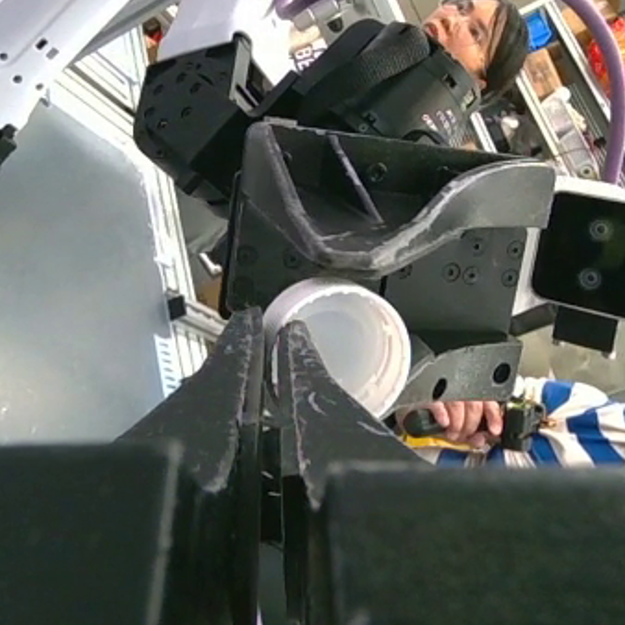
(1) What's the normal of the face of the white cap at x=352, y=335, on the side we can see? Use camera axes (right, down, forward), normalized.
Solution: (0.31, -0.04, -0.95)
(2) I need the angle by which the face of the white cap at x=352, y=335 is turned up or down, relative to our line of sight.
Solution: up by 1 degree
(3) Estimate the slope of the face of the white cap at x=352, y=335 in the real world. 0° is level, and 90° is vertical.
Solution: 55 degrees
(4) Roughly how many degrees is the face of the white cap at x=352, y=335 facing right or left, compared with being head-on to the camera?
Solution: right by 21 degrees
